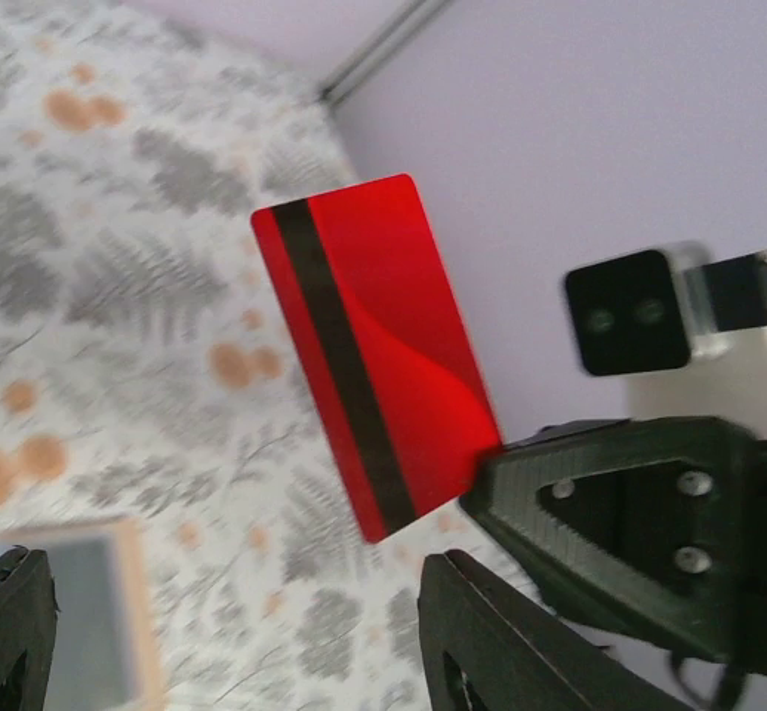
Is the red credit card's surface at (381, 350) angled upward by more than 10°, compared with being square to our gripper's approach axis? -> yep
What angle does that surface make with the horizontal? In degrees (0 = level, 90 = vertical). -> 29°
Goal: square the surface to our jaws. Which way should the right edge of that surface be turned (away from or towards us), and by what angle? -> turn it 19° towards us
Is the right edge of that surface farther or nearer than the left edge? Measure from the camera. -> farther
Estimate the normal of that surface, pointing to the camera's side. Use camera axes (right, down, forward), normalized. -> (0.52, -0.11, -0.85)
